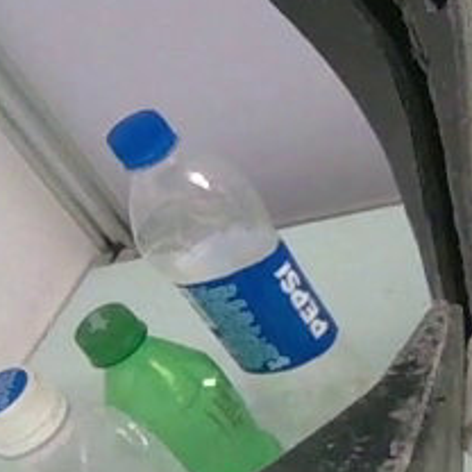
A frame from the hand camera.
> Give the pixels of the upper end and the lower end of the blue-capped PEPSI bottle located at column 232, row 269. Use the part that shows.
column 119, row 122 and column 339, row 408
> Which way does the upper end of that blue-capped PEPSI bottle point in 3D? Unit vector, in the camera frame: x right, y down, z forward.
(-0.53, -0.75, -0.40)
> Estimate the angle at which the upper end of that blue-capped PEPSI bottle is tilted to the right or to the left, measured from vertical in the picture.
38 degrees to the left
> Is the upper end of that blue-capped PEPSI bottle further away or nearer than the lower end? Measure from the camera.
nearer
